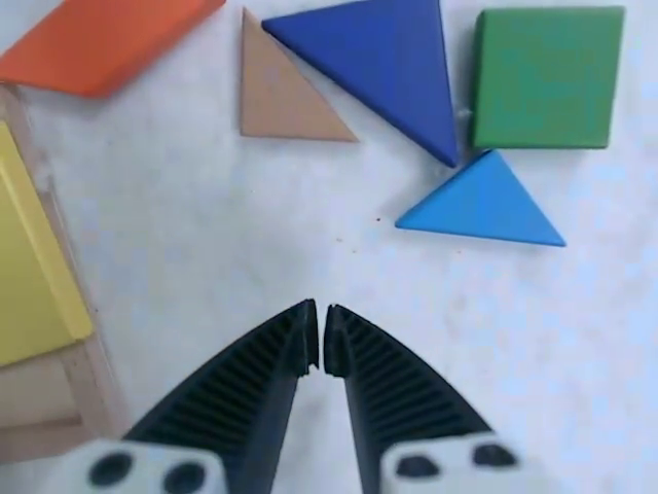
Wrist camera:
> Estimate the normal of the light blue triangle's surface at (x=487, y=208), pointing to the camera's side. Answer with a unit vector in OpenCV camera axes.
[-0.09, 0.17, -0.98]
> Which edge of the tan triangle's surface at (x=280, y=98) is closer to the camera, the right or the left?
Right
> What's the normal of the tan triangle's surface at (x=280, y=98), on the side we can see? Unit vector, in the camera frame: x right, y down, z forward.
[-0.08, 0.22, -0.97]
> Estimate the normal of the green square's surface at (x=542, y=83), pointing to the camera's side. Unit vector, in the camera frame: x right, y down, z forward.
[-0.11, 0.19, -0.98]
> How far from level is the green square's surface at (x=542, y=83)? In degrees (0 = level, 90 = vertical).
1 degree
